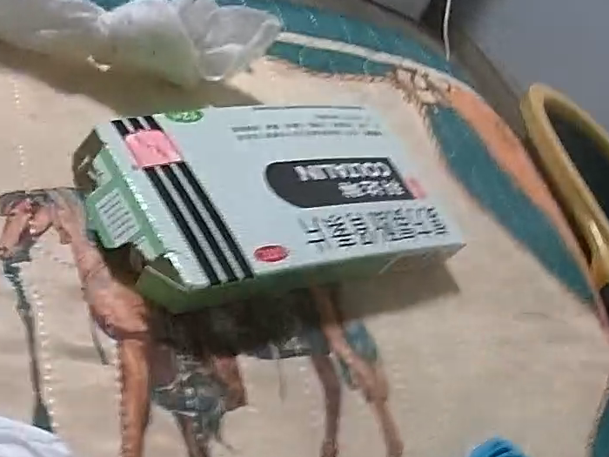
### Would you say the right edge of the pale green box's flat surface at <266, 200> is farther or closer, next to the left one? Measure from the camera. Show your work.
Normal (right, down, forward): [0.42, -0.60, -0.68]
Result: Farther.

